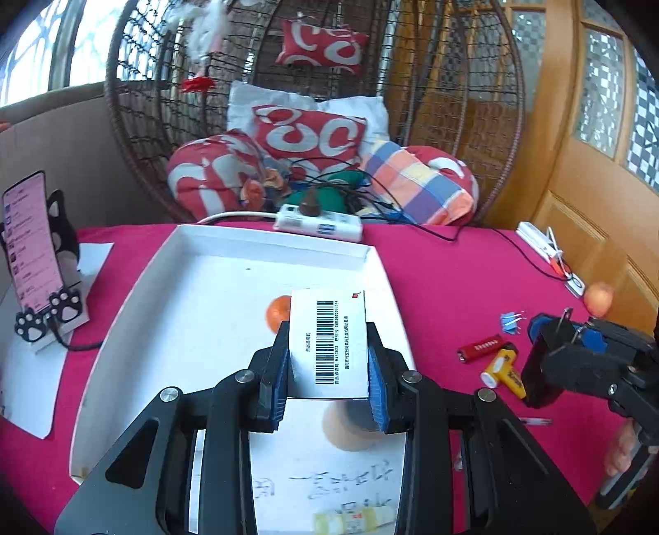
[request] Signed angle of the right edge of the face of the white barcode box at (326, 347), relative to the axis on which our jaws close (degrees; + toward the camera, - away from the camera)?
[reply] 3
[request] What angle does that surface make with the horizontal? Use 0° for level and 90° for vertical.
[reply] 25°
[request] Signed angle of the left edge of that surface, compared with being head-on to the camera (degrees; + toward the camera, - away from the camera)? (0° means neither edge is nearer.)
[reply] -2
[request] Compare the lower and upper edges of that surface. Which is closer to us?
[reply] The lower edge
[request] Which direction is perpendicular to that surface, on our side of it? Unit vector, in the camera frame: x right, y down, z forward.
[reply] [-0.03, -0.47, -0.88]
